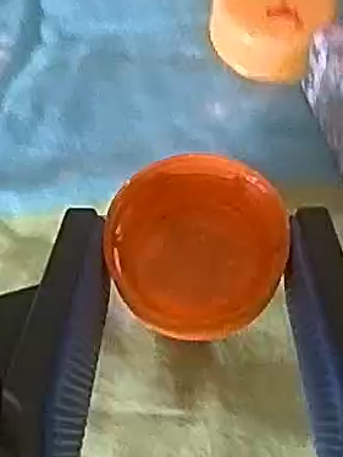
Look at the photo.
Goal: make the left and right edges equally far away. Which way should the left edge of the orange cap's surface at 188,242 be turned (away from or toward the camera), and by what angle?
Turn it away from the camera by 4 degrees

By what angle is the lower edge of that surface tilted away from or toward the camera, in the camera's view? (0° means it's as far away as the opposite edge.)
Away from the camera by 3 degrees

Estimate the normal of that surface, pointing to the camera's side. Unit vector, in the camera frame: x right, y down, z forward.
x=0.05, y=0.03, z=-1.00

